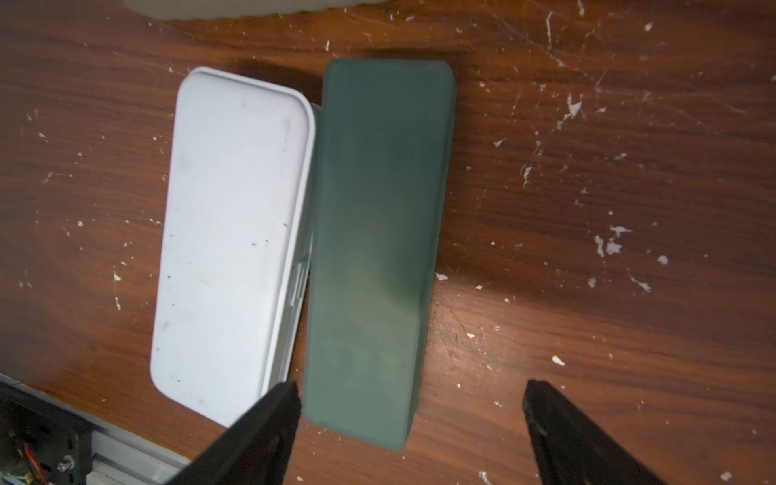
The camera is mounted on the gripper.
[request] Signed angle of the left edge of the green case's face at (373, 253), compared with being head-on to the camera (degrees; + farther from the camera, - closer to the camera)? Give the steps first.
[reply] Normal (right, down, forward): x=-0.25, y=0.10, z=-0.96
Result: 18
